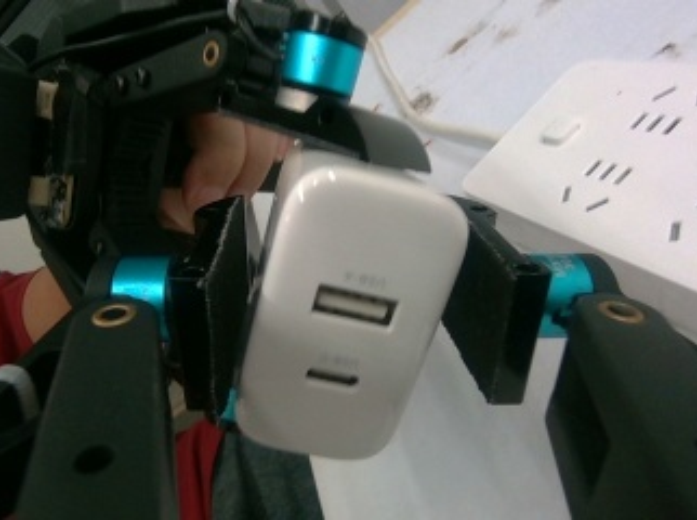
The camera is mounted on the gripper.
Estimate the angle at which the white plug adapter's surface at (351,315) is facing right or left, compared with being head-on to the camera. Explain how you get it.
Normal (right, down, forward): (0.11, 0.29, -0.95)
Result: Right by 7°

